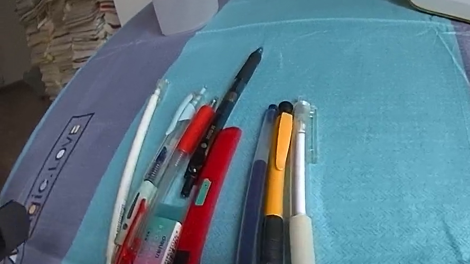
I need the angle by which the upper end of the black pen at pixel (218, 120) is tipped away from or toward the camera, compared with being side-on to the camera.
Away from the camera by 43 deg.
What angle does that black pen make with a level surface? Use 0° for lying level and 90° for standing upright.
1 deg.
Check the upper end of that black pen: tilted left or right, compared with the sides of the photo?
Right.
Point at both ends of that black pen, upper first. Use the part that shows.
(262, 48) and (182, 196)
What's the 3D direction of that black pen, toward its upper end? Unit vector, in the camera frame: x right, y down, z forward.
[0.34, -0.70, 0.63]
